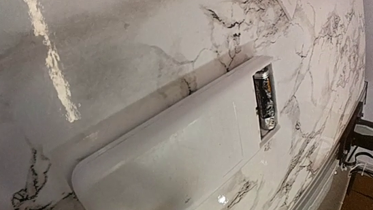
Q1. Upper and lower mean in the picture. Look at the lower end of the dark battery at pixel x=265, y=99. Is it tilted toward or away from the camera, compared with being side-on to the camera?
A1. Away from the camera

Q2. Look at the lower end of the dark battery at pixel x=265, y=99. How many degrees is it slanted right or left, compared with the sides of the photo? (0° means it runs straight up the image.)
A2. 8 deg right

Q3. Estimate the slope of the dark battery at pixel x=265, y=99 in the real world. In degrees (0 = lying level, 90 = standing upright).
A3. 2 deg

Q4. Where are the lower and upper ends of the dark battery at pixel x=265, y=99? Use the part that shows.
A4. x=269, y=130 and x=260, y=68

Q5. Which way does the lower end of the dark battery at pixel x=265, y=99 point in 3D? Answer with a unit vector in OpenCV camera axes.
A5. x=0.28, y=0.88, z=0.38

